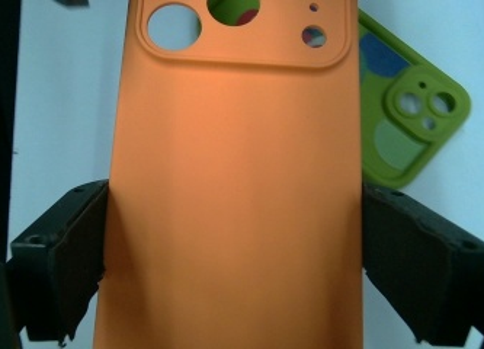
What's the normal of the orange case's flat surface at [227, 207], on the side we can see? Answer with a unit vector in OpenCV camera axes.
(0.13, -0.15, -0.98)
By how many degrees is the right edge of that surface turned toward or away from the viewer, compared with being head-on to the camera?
5° away
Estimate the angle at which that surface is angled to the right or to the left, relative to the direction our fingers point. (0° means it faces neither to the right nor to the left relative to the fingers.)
1° left
